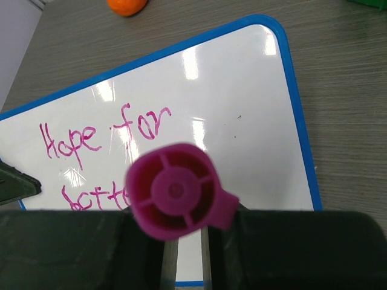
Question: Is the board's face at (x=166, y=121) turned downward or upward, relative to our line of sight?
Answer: Down.

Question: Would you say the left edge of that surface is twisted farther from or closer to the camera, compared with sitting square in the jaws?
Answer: Farther.

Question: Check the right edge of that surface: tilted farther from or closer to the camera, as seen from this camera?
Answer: Closer.

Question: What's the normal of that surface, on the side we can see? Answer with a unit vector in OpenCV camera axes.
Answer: (-0.27, 0.26, -0.93)

